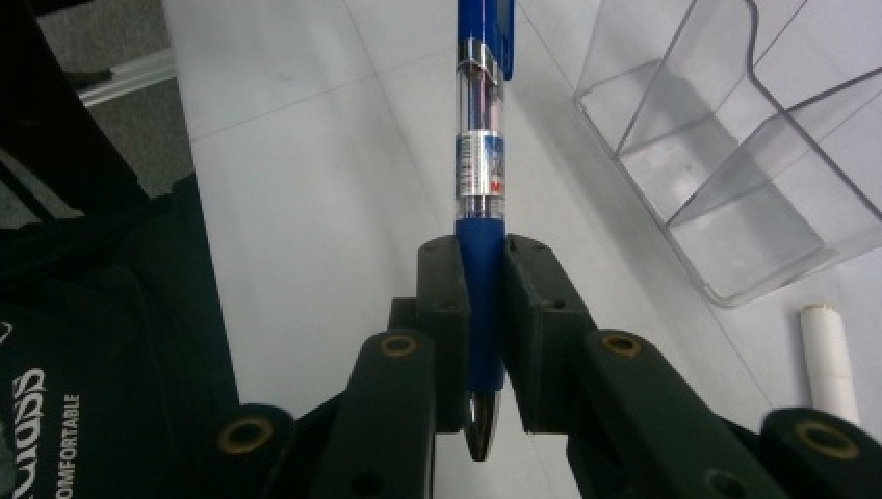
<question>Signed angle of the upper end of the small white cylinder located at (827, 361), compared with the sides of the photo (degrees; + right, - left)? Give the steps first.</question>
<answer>Ends: upper (819, 304); lower (837, 421)
Result: -9</answer>
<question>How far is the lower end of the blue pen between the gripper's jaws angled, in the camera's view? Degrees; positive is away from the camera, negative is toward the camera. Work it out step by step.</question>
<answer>Ends: lower (483, 460); upper (480, 0)
Axis, upper to lower (right, down, forward): (0.01, 1.00, 0.04)
Result: 1</answer>
